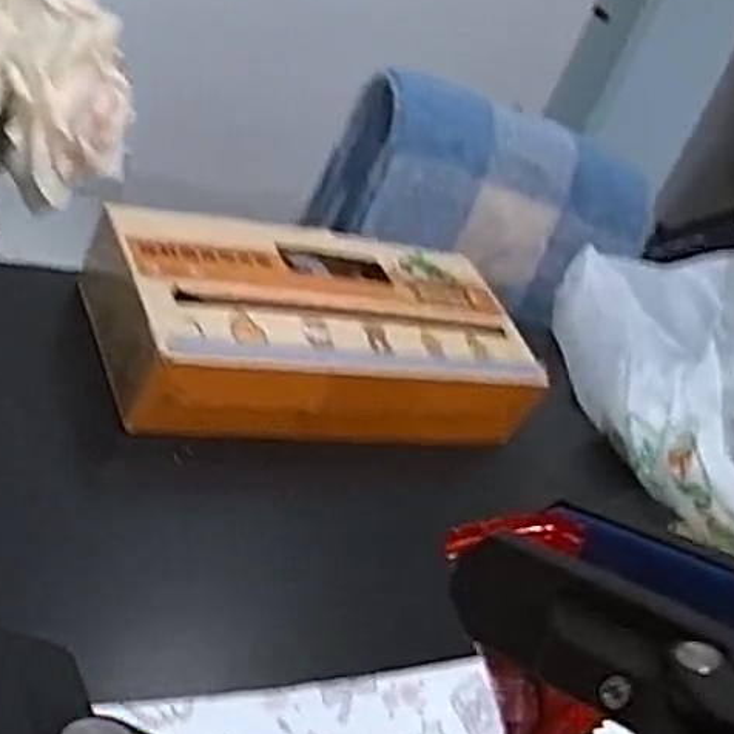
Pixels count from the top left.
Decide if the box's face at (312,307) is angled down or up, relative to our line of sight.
Up.
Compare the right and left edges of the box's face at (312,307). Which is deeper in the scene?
Right.
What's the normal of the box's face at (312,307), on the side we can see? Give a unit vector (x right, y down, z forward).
[0.48, -0.68, -0.55]
